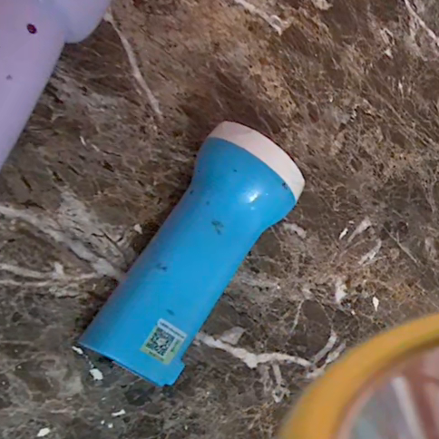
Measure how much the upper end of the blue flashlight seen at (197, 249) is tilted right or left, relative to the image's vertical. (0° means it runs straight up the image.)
Right by 34 deg.

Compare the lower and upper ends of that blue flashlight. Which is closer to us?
Lower.

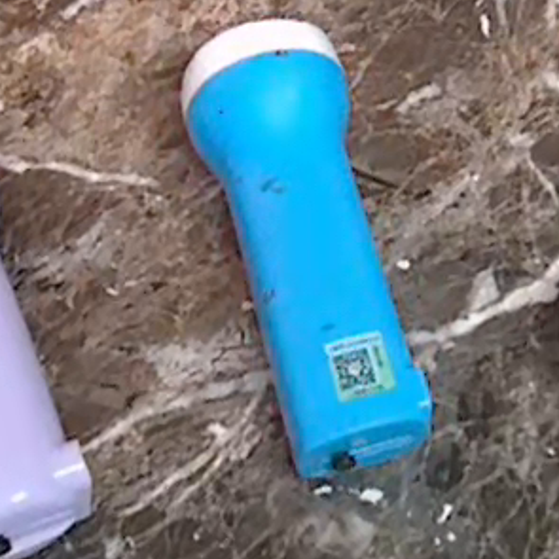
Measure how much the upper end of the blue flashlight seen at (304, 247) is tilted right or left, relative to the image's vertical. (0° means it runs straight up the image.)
Left by 17 deg.

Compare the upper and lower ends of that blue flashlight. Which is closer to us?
Lower.

